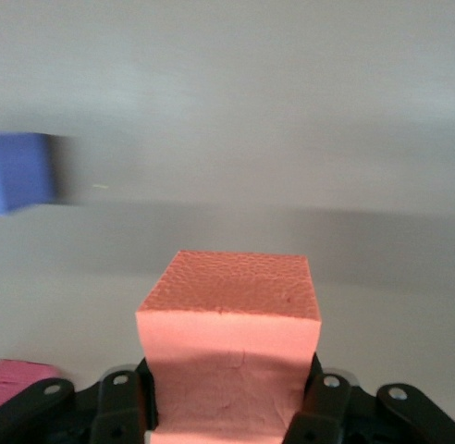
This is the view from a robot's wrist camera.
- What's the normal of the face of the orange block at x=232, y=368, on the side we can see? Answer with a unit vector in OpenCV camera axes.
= x=-0.08, y=0.29, z=-0.95
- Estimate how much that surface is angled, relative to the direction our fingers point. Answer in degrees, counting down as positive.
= 13
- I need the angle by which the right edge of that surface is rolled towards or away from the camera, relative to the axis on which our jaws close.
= 0°.
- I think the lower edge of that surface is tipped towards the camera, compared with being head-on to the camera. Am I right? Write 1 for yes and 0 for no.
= 0
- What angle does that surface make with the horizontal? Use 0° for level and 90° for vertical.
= 5°.
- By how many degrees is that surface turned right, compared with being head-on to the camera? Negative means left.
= -4
